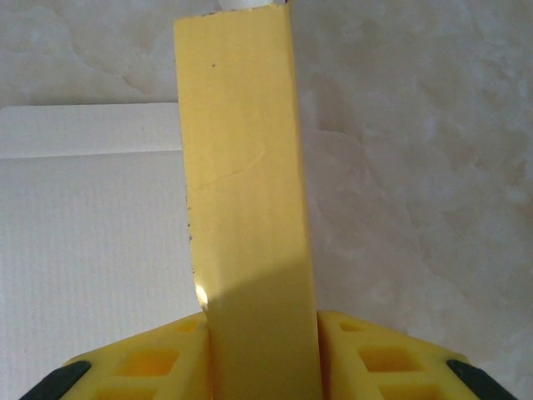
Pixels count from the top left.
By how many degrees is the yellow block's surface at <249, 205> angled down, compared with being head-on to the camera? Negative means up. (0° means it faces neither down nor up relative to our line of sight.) 2
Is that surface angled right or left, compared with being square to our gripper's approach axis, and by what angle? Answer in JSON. {"direction": "right", "degrees": 1}
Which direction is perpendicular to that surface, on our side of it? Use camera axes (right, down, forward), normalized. (0.02, 0.01, -1.00)
